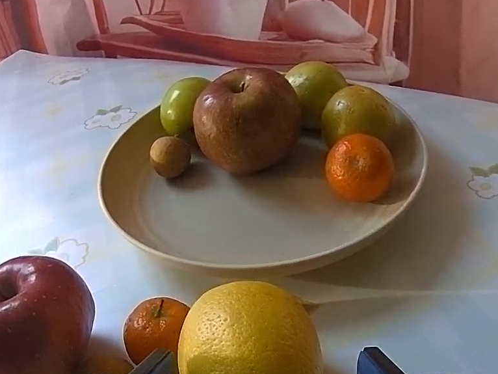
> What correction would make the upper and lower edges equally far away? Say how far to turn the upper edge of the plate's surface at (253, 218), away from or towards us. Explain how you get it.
Normal (right, down, forward): x=-0.13, y=-0.78, z=-0.61
Result: Turn it towards us by 48 degrees
